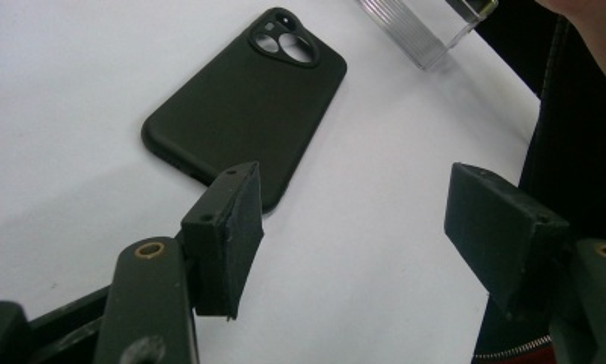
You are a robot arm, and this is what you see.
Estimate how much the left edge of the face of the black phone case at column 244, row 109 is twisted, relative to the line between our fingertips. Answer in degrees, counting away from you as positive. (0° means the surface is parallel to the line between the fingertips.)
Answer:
-29
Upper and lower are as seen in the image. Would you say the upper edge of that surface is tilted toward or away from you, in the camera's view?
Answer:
away from me
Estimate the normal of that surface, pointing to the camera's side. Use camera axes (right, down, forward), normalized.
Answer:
x=0.45, y=-0.44, z=-0.78
